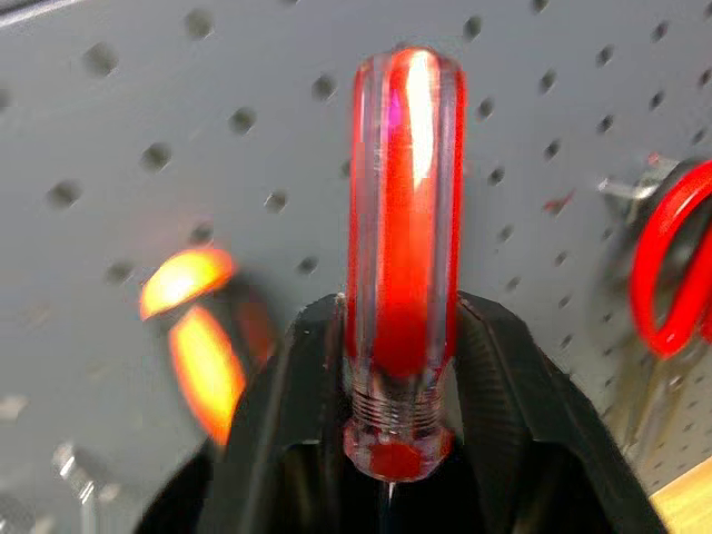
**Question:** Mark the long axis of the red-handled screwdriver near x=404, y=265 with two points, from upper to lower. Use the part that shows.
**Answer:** x=411, y=47 and x=395, y=482

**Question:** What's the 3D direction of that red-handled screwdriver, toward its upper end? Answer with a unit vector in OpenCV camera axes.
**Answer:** (0.03, -1.00, -0.09)

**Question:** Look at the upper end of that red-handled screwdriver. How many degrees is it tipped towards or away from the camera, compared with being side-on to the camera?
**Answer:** 6° towards

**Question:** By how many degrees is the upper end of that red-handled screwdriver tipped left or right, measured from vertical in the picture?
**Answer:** 2° right

